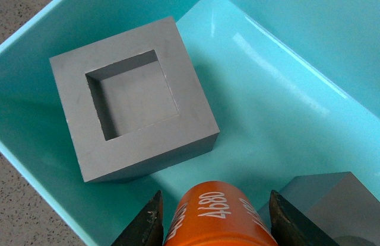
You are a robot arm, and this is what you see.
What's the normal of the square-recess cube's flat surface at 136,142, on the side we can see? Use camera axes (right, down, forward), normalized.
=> [0.00, -0.28, -0.96]
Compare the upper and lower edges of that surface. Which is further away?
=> The upper edge
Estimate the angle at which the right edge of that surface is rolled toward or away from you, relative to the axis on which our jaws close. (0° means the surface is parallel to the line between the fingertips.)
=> 1 degree toward me
